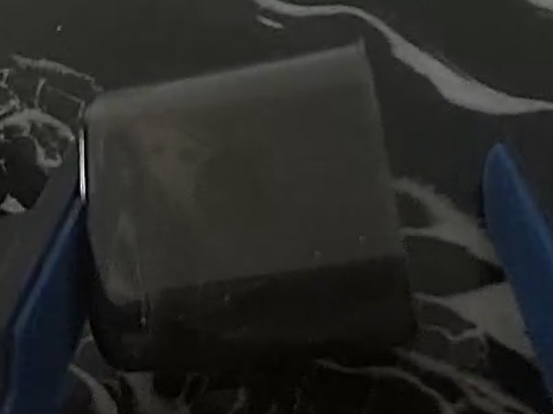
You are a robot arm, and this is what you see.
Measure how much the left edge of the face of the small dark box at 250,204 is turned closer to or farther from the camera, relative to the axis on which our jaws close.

4 degrees farther

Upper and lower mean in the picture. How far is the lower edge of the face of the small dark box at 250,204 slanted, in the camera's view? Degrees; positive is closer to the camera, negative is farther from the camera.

12

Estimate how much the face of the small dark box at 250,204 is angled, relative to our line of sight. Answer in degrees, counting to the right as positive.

-7

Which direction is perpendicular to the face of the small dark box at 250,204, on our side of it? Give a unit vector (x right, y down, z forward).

[-0.09, -0.20, -0.98]

